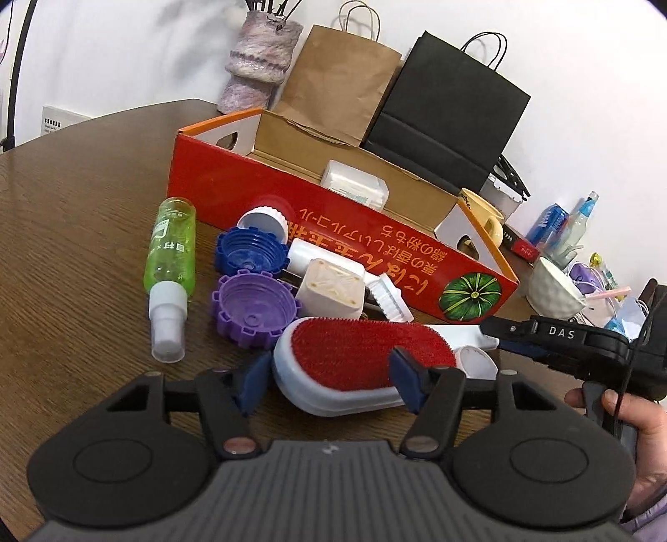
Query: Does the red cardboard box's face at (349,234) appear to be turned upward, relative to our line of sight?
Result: nope
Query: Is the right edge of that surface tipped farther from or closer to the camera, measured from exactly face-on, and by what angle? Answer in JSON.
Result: {"direction": "closer", "degrees": 4}
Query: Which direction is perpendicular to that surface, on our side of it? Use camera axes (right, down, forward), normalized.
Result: (-0.10, 0.57, -0.81)
